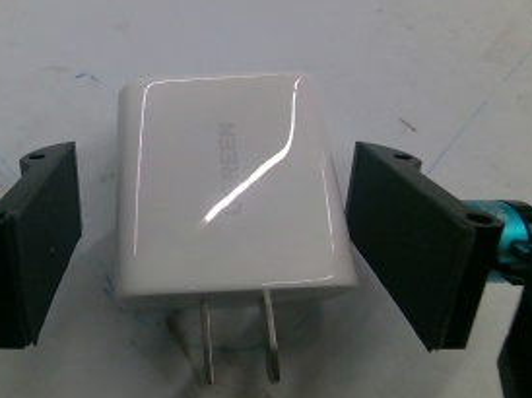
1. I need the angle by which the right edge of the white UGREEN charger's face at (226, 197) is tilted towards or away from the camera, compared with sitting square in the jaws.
2 degrees towards
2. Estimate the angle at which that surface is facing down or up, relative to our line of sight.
20 degrees up
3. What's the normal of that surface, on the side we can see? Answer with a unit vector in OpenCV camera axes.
x=0.15, y=-0.33, z=-0.93
